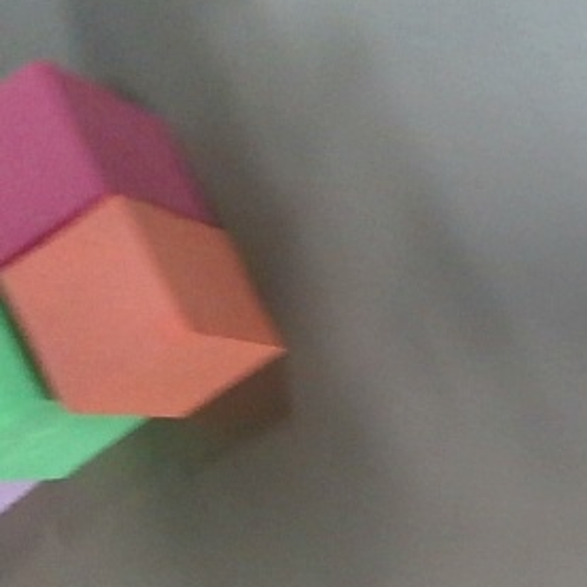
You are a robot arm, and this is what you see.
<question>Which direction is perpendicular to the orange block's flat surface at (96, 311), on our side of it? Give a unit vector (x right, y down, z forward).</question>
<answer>[-0.44, -0.10, -0.89]</answer>
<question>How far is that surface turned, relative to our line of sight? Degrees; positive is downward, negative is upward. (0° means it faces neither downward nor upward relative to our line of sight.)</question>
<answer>-5</answer>
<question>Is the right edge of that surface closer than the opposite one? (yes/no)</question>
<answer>yes</answer>
